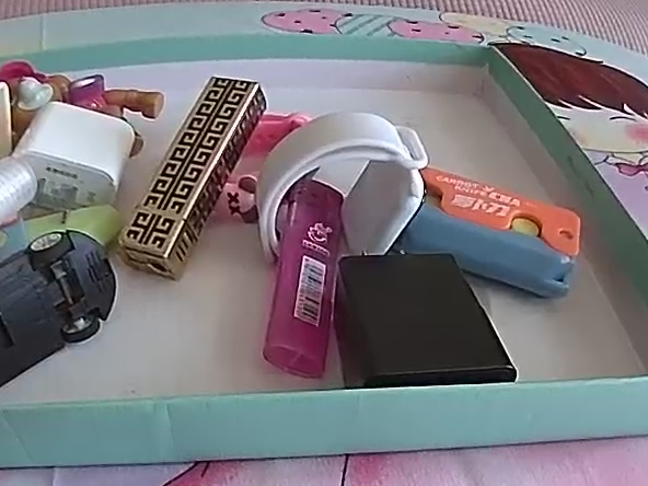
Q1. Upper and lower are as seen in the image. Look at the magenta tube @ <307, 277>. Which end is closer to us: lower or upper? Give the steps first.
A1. Ends: upper <320, 179>; lower <293, 375>
Axis, lower to upper (right, down, forward): (0.08, -0.69, 0.72)
Result: The lower end

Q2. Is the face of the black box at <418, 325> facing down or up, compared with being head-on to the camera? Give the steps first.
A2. Normal (right, down, forward): (0.08, -0.82, -0.57)
Result: Up

